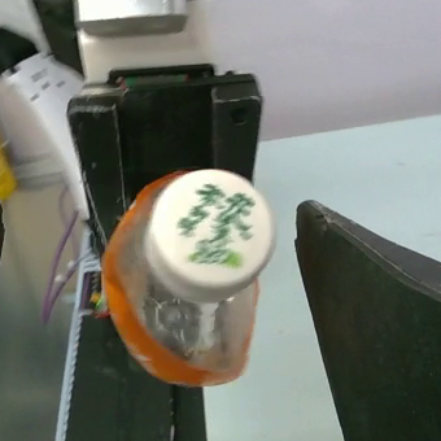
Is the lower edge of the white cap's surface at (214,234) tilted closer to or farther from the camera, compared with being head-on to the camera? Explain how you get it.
Normal (right, down, forward): (0.06, -0.26, -0.96)
Result: Closer.
